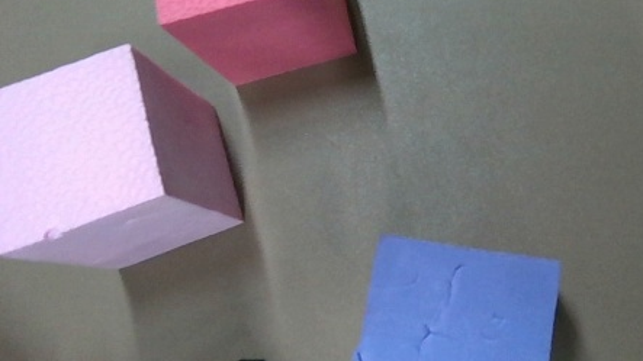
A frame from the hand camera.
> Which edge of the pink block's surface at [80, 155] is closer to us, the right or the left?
the right edge
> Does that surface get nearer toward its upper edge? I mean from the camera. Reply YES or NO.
NO
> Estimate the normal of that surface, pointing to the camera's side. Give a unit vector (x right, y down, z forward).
[-0.30, -0.22, -0.93]
